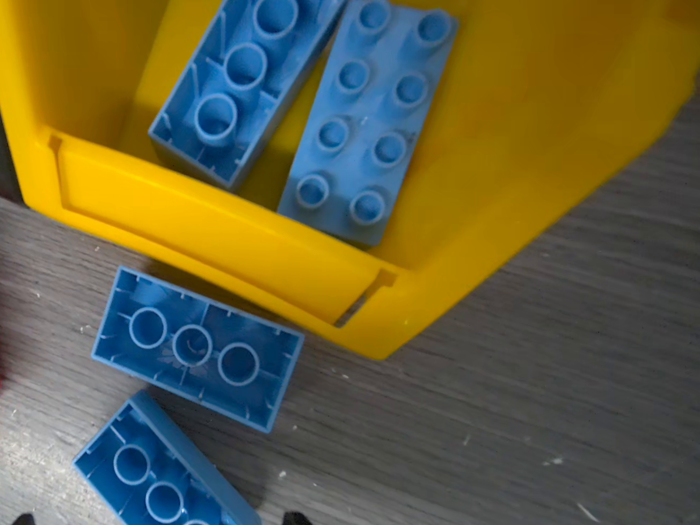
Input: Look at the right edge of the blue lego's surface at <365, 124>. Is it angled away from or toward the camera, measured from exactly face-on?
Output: Away.
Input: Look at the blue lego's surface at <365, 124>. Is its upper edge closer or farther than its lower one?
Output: Farther.
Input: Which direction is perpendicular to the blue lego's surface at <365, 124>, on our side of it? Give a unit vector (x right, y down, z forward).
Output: x=0.27, y=-0.14, z=-0.95
